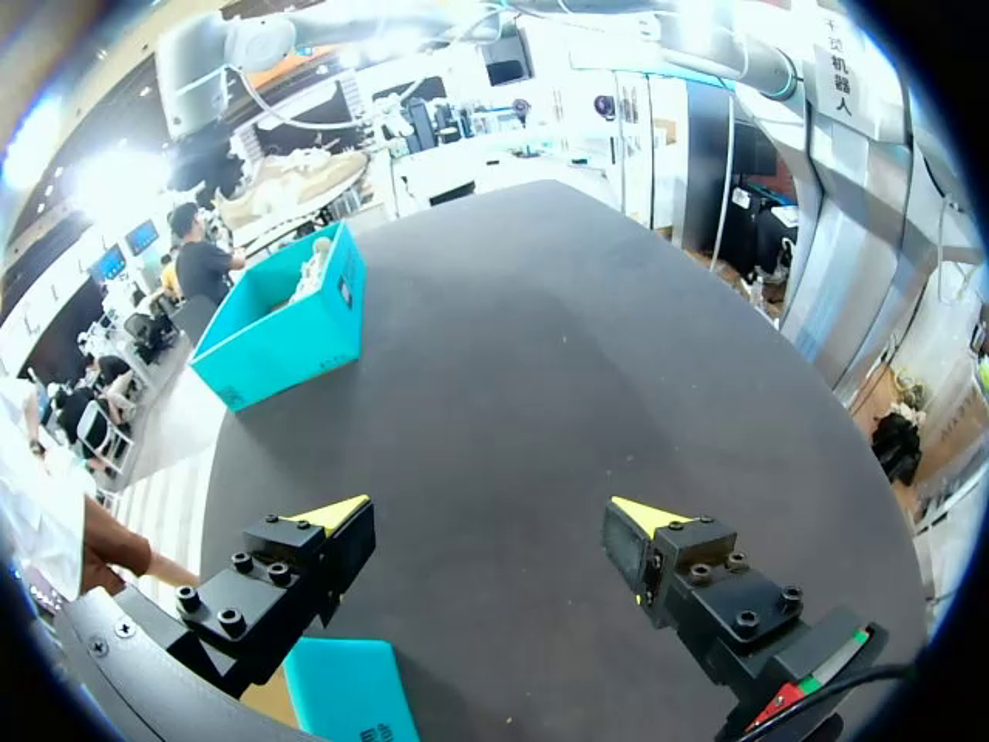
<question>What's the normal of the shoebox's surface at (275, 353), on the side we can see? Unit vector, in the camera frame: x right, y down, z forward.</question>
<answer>x=0.30, y=0.68, z=-0.67</answer>
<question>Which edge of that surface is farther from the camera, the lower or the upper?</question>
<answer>The lower edge</answer>
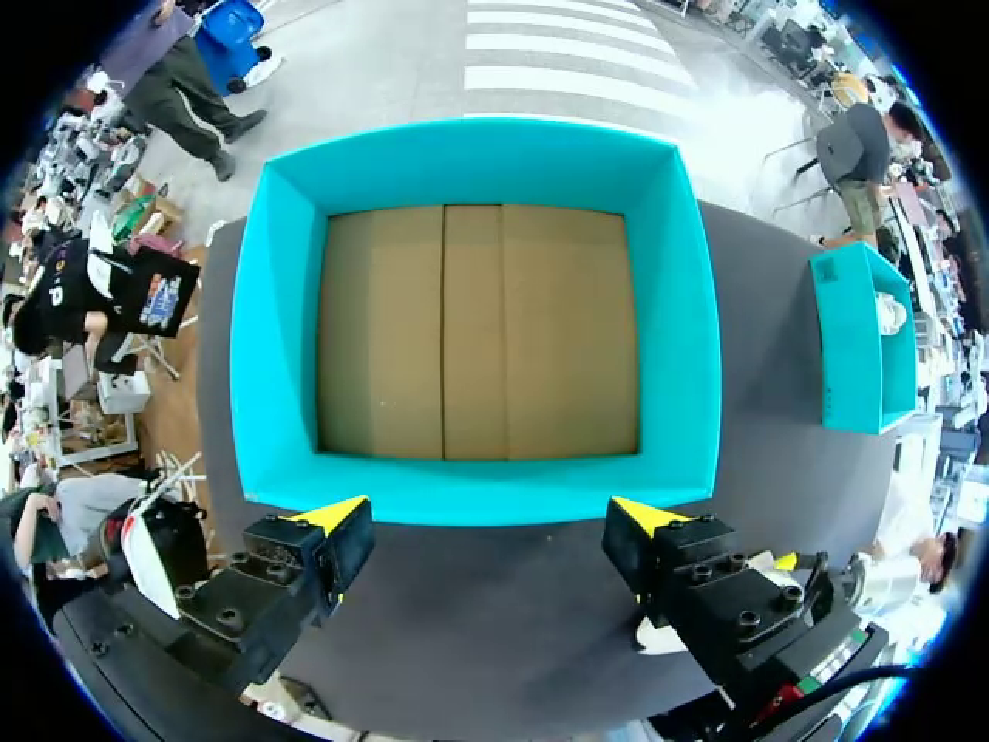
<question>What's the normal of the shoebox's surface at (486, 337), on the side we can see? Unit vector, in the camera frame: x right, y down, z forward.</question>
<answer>x=0.02, y=-0.02, z=-1.00</answer>
